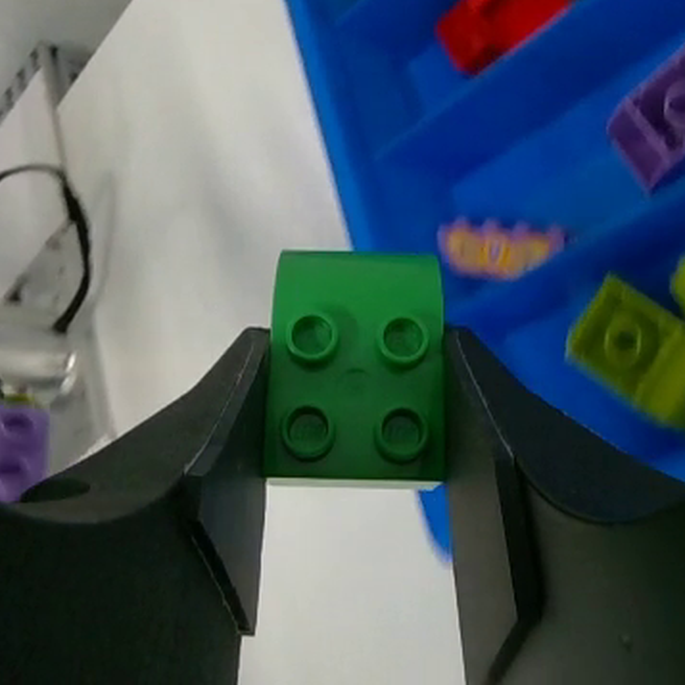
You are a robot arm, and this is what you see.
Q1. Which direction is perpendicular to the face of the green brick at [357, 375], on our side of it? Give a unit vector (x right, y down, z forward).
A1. (-0.01, -0.38, -0.93)

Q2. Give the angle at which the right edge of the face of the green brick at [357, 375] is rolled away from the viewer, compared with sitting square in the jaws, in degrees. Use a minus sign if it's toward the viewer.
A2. 1

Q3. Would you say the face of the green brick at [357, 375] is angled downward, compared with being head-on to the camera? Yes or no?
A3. No

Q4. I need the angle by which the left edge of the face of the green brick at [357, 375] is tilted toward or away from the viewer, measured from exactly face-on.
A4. 0°

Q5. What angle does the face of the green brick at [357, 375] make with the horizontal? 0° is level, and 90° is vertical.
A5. 46°

